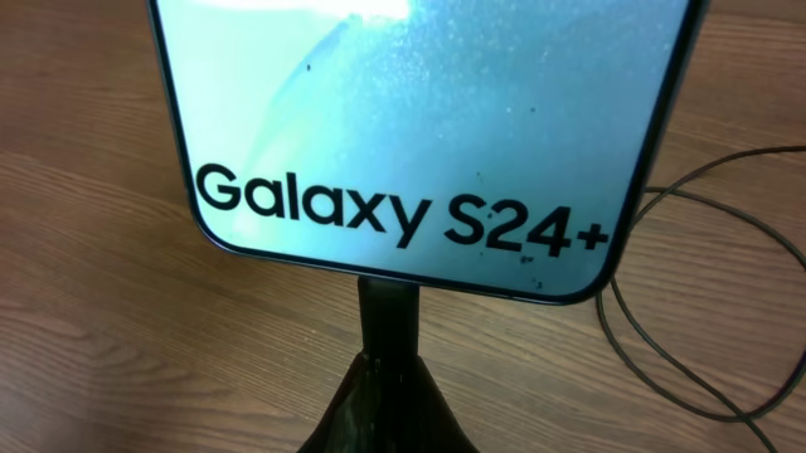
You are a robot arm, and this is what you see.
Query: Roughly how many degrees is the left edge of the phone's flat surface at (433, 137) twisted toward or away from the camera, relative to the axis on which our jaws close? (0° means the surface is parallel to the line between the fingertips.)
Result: away by 10 degrees
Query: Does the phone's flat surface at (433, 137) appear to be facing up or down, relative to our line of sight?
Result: down
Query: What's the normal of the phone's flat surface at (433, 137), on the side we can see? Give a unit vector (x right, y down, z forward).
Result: [-0.17, 0.41, -0.90]
